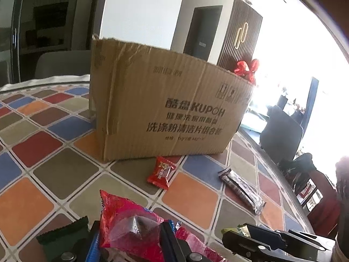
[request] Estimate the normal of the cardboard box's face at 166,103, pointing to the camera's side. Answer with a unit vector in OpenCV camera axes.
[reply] [0.46, 0.56, -0.69]
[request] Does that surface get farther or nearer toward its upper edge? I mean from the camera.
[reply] Nearer
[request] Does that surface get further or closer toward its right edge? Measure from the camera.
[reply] Further
